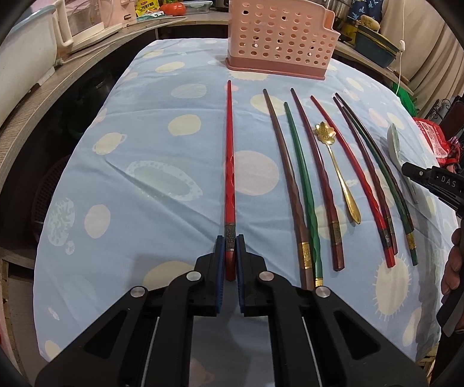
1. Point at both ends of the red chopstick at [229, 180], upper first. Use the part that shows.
[229, 80] and [230, 281]
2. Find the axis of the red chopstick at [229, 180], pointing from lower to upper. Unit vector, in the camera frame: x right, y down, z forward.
x=-0.01, y=-0.89, z=0.46
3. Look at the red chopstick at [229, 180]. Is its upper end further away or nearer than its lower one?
further away
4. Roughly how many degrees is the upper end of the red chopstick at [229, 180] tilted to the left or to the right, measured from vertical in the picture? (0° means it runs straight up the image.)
0°
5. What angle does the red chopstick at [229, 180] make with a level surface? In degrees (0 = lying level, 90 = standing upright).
0°
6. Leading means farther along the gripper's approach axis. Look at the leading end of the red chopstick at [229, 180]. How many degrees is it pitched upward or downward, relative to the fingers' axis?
up by 47°
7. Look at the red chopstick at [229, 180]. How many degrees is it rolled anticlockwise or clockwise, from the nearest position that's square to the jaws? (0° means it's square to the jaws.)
0°
